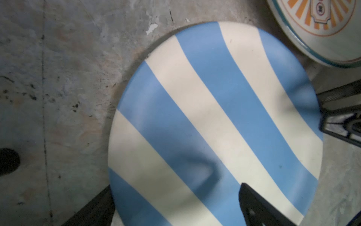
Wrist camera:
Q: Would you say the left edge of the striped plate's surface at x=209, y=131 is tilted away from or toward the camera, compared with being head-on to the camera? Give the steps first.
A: Normal (right, down, forward): (0.25, 0.02, -0.97)
Result: toward
